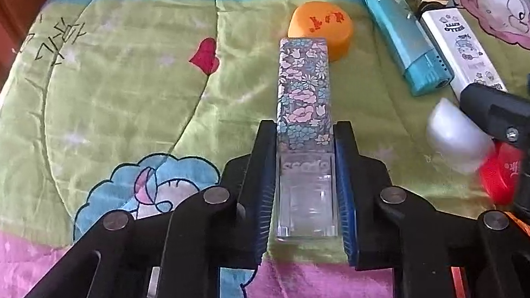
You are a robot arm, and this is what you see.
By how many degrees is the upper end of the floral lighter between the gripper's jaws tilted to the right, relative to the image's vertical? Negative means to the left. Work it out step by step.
Ends: upper <304, 37>; lower <306, 240>
Result: 0
